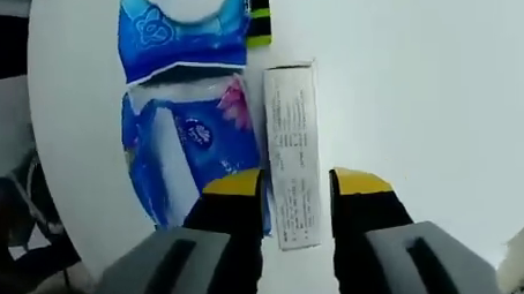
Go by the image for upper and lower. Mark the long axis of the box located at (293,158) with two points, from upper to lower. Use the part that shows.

(287,65) and (300,249)

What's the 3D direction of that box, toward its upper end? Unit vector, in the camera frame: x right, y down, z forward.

x=-0.07, y=-0.96, z=-0.27

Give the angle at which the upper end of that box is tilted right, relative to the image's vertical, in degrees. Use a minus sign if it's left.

-4

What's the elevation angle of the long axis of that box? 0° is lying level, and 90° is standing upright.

0 deg

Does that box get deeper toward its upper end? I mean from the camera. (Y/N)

N

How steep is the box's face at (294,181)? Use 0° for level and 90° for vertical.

7 deg

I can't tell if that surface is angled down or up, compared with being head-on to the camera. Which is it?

down

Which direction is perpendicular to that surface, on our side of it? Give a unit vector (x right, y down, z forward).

x=0.05, y=0.28, z=-0.96

